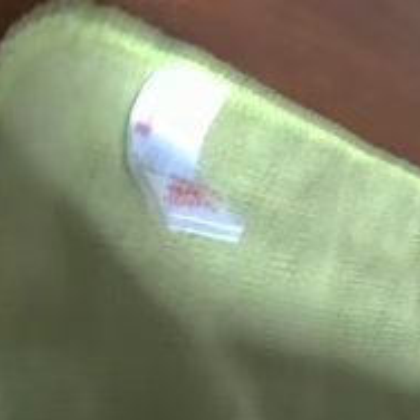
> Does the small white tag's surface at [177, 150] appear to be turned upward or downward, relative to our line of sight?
up
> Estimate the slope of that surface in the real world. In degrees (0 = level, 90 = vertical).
3 degrees
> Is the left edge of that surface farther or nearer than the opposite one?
nearer
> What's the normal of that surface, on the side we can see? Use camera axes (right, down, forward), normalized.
x=0.63, y=-0.10, z=-0.77
